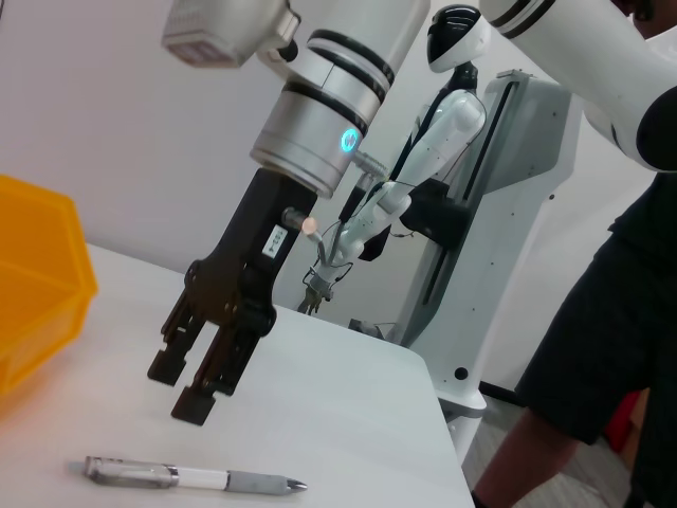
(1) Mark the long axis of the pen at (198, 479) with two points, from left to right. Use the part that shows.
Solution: (83, 471) and (306, 486)
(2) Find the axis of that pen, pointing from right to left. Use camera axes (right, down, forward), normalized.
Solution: [-0.90, -0.20, -0.38]
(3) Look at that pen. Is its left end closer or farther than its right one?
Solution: Closer
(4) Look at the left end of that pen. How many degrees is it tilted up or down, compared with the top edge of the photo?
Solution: 4 degrees up
